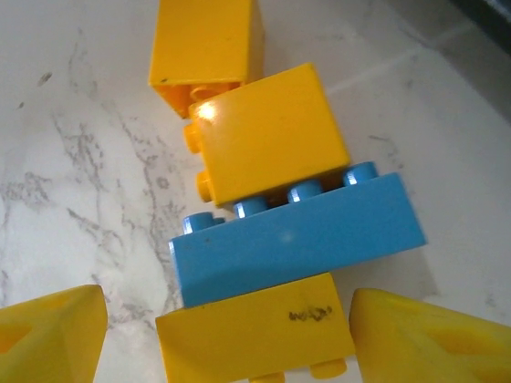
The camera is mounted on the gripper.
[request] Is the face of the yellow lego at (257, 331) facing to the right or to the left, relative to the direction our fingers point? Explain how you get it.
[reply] Normal (right, down, forward): [-0.12, -0.15, -0.98]
Fingers: [-0.06, -0.48, 0.88]
Result: Left
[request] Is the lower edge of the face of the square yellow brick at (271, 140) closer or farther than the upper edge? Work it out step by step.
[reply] Normal (right, down, forward): [-0.14, -0.16, -0.98]
Result: Closer
